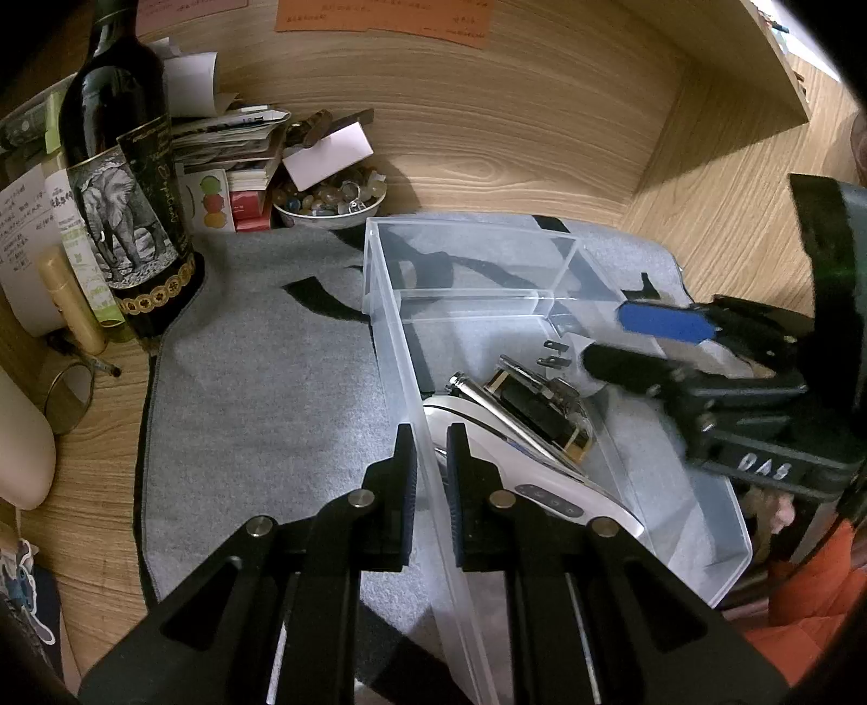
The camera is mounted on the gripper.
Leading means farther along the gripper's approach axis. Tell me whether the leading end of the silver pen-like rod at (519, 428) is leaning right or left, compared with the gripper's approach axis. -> Left.
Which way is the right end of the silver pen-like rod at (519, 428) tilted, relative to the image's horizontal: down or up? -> Down.
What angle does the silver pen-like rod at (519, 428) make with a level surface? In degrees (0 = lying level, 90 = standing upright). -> 1°.
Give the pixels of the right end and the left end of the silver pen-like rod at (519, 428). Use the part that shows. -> (584, 480) and (453, 374)
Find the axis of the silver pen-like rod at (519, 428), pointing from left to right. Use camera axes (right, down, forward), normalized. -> (0.74, 0.60, -0.30)
